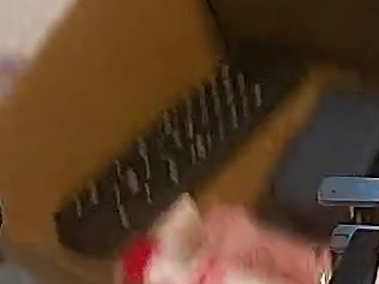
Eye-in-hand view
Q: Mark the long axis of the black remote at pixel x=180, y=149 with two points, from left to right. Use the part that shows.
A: x=70, y=252 and x=295, y=49
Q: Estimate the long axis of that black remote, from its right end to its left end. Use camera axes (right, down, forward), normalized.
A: x=-0.71, y=0.61, z=-0.36
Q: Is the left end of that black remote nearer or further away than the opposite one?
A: Nearer
